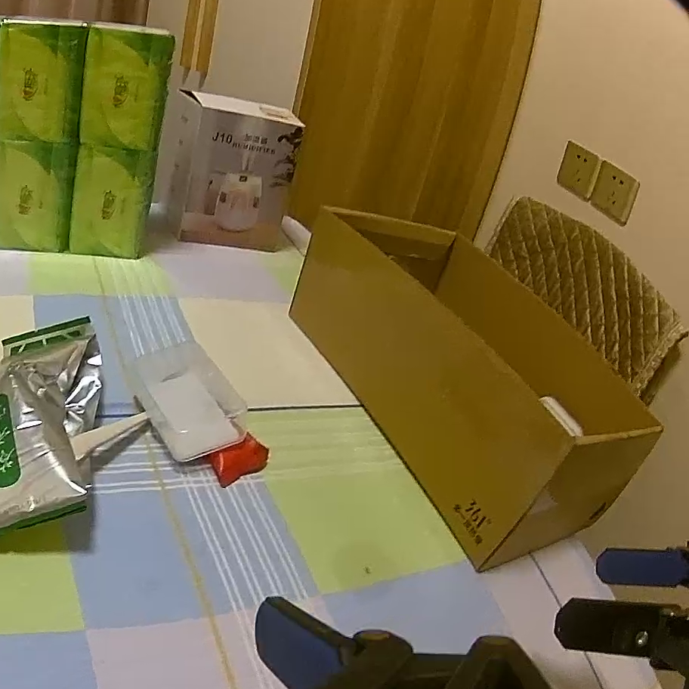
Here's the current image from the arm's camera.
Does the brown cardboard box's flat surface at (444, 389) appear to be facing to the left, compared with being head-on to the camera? Yes.
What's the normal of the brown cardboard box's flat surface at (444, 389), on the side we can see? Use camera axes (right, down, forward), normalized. x=-0.78, y=0.03, z=-0.62
